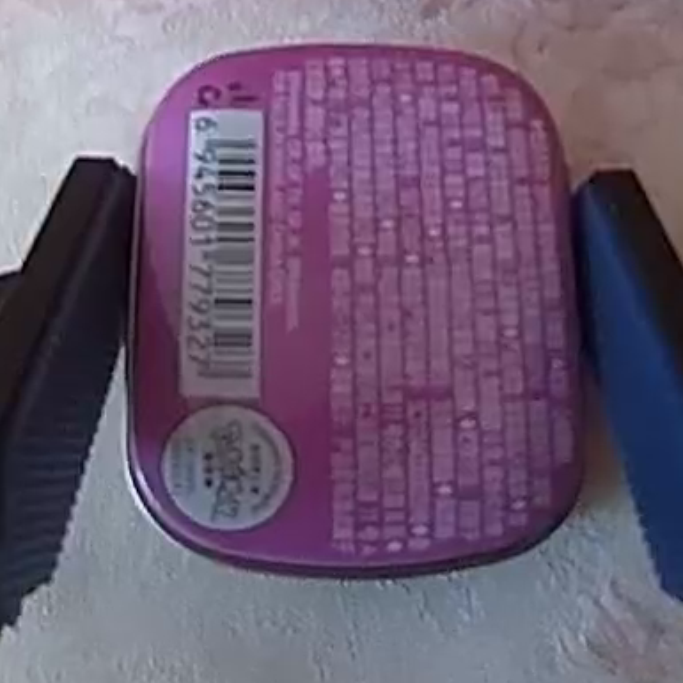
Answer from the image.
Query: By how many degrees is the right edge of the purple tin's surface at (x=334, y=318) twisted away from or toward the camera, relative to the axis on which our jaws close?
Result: 0 degrees
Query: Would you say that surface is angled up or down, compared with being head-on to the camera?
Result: up
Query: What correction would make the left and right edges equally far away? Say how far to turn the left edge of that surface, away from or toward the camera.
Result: turn it 1 degree away from the camera
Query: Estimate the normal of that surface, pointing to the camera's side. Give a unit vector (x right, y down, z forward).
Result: x=0.02, y=-0.13, z=-0.99
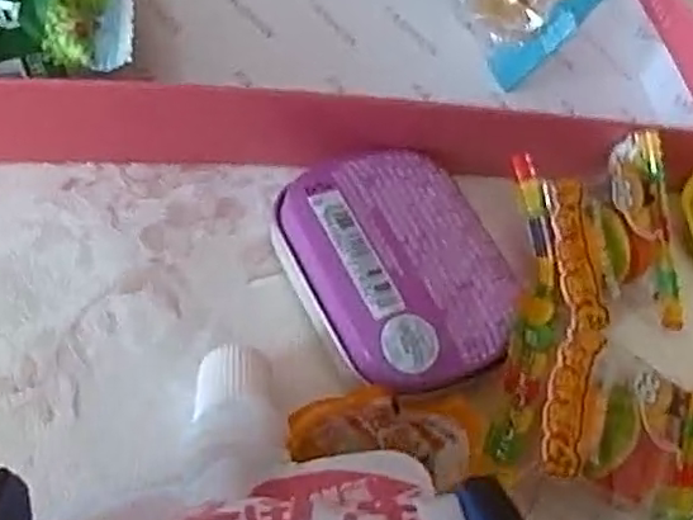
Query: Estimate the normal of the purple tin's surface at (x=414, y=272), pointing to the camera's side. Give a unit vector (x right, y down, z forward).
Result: x=0.30, y=-0.51, z=-0.80
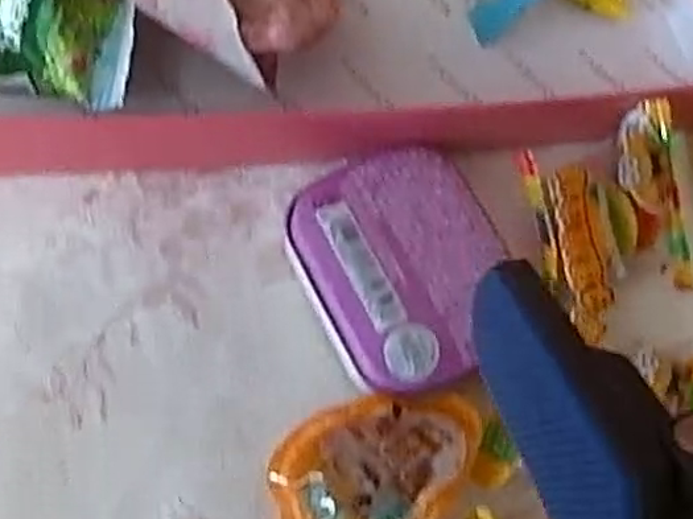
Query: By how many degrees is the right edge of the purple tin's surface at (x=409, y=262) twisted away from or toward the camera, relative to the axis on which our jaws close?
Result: 4 degrees away
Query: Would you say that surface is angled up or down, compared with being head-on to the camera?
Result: up
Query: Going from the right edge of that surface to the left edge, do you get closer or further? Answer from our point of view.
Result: closer
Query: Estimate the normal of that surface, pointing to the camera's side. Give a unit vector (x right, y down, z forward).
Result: x=0.23, y=-0.38, z=-0.90
